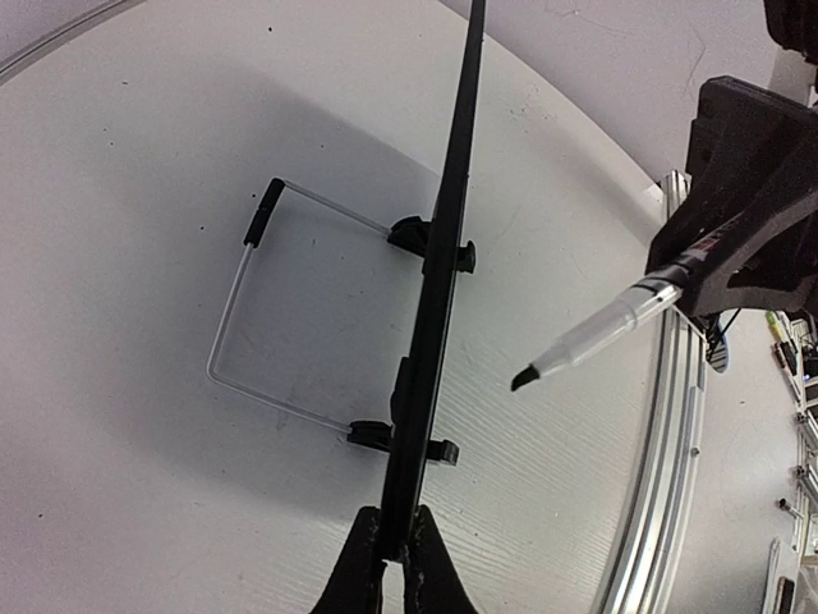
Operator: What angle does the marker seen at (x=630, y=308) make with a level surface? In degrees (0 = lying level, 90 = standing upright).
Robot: 27°
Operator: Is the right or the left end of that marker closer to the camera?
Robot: the left end
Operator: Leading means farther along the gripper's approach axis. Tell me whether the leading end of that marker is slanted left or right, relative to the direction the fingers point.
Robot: right
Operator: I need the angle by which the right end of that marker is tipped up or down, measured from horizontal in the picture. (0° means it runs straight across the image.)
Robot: up by 37°
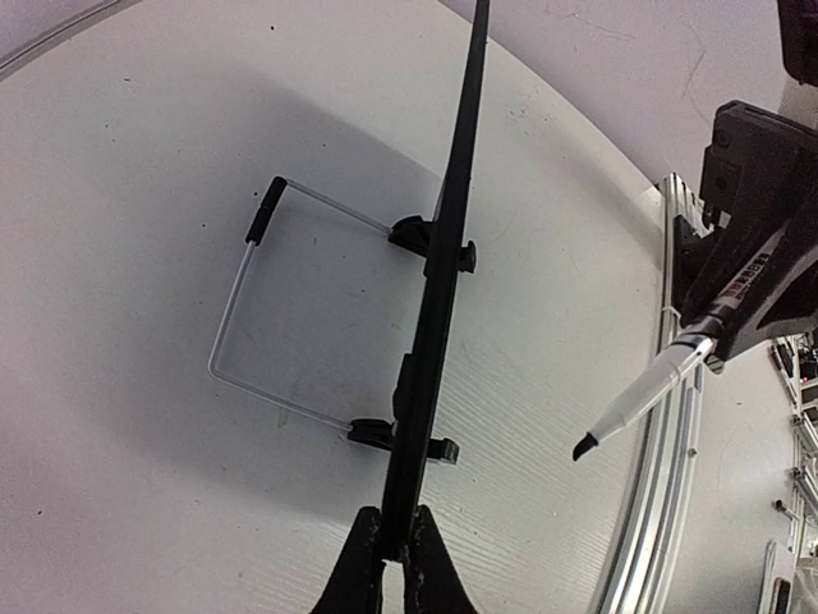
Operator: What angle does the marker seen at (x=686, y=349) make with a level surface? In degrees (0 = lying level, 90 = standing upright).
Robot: 29°
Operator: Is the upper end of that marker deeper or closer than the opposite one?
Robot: deeper
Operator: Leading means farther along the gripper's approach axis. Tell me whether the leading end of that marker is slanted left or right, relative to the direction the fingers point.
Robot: right
